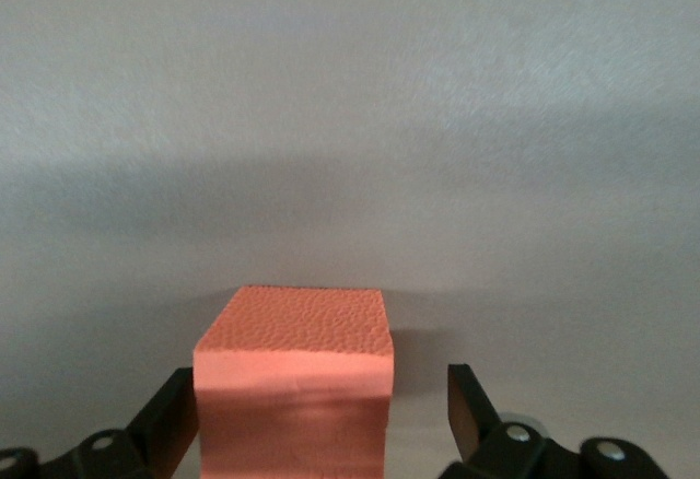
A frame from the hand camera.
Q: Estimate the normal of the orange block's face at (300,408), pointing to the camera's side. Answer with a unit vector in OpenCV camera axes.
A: x=-0.01, y=0.23, z=-0.97
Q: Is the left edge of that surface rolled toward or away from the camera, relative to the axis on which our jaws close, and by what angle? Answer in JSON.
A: {"direction": "away", "degrees": 1}
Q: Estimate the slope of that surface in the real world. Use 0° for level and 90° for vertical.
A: 2 deg
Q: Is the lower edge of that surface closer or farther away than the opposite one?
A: farther away
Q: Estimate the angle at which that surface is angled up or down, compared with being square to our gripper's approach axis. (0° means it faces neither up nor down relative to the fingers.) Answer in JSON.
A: {"direction": "down", "degrees": 4}
